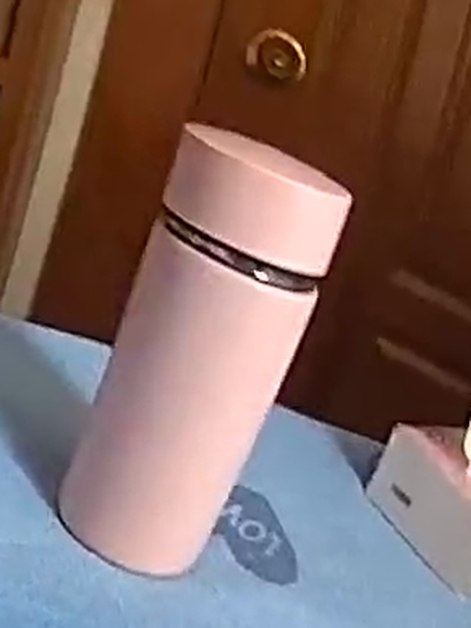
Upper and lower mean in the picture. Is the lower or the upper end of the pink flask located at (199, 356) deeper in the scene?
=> Lower
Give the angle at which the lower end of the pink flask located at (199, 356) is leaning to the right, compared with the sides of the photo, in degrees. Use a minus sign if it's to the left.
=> -21
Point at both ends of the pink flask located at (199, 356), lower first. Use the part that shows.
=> (114, 562) and (271, 146)
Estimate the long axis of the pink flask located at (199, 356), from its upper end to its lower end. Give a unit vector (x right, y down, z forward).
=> x=-0.37, y=0.89, z=0.28
